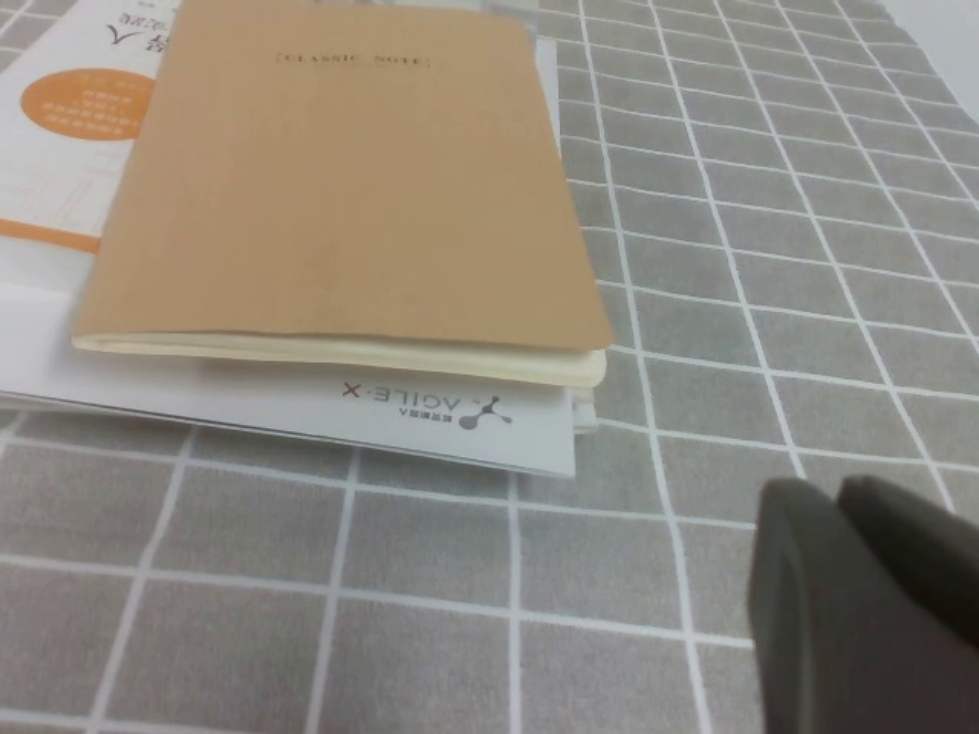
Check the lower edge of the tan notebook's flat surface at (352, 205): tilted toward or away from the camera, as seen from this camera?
Toward.

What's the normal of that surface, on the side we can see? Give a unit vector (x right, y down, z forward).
(0.11, -0.72, -0.69)

